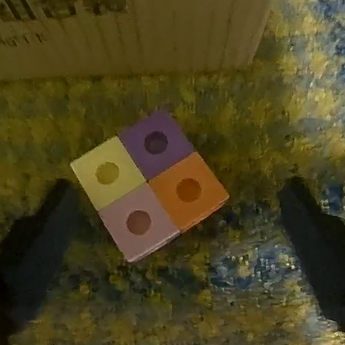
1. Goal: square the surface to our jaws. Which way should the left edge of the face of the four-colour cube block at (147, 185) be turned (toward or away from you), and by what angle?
Turn it toward me by 1°
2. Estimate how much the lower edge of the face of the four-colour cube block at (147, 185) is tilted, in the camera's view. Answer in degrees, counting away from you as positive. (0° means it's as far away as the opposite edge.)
-11
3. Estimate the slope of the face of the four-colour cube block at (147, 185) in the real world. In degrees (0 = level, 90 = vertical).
1°
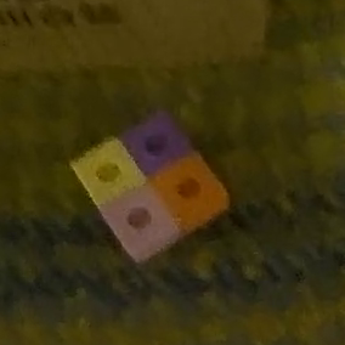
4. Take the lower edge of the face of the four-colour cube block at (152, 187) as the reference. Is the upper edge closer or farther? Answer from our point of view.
Farther
